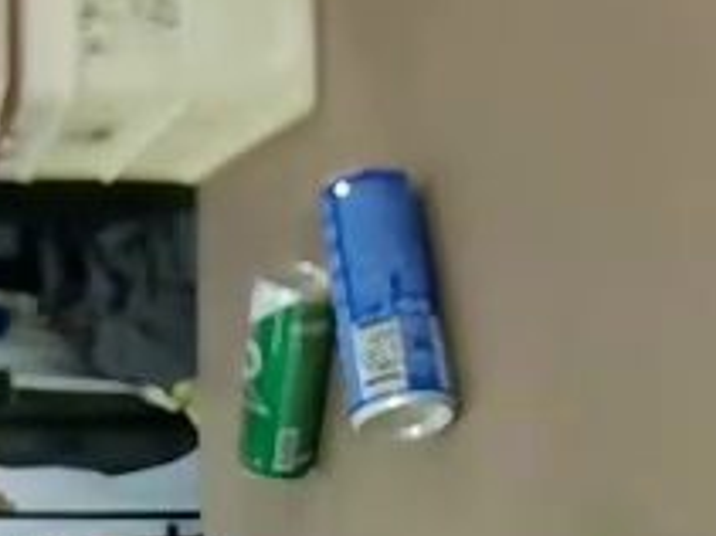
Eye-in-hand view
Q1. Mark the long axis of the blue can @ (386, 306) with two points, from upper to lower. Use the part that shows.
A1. (361, 171) and (409, 440)

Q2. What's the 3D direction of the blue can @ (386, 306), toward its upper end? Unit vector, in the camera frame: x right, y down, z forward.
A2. [-0.15, -0.89, 0.44]

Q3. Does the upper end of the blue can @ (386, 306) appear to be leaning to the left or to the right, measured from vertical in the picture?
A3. to the left

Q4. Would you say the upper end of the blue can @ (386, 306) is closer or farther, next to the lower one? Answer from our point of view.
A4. farther

